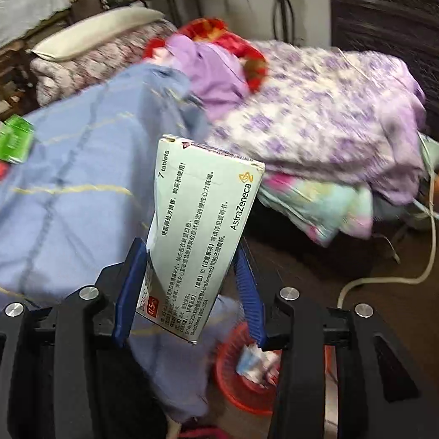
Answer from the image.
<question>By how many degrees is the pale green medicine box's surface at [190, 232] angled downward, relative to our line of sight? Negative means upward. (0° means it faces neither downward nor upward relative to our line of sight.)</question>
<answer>22</answer>
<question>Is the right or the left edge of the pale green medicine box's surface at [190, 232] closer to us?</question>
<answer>The right edge</answer>
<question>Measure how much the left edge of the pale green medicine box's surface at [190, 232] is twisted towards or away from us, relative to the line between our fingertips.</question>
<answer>Away from us by 15°</answer>
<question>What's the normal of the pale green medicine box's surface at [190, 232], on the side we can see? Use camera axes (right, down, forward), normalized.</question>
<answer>[-0.14, 0.32, -0.94]</answer>
